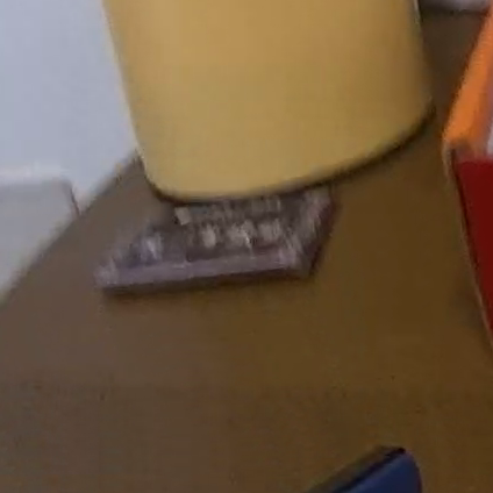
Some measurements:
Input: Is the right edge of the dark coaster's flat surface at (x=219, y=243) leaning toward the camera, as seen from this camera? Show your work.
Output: Normal (right, down, forward): (-0.28, -0.85, -0.45)
Result: Yes
